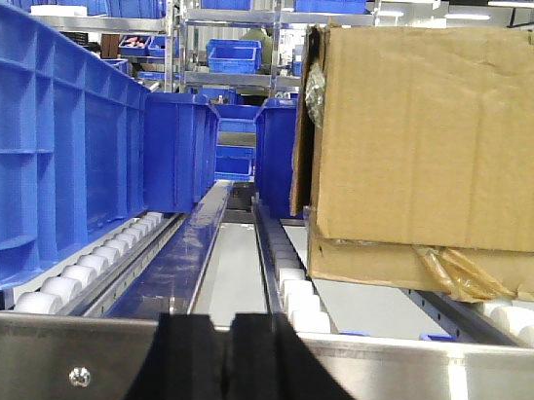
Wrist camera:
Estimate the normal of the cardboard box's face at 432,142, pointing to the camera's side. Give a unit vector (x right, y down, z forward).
(-0.05, 0.07, -1.00)
